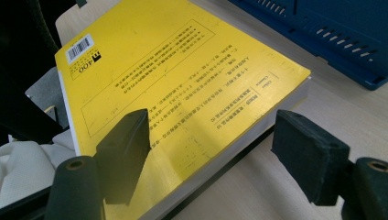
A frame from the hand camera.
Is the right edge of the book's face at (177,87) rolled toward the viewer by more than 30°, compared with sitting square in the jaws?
no

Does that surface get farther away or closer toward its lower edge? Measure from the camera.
closer

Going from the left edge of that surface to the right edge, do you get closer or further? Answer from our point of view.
closer

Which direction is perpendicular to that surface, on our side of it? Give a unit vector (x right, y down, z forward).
(-0.33, -0.44, -0.84)

